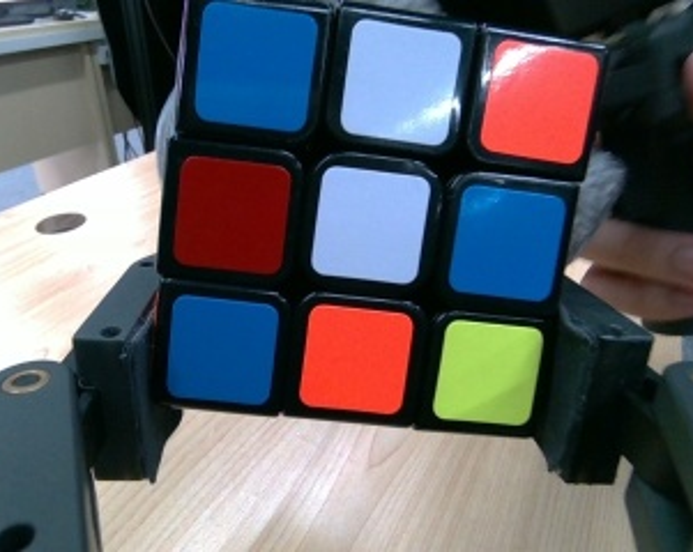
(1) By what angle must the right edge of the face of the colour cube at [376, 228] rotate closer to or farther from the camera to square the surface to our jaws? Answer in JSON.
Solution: {"turn": "closer", "degrees": 1}
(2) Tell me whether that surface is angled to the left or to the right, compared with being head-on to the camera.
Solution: Right
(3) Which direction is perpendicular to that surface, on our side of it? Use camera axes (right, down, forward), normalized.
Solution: (0.13, 0.18, -0.98)
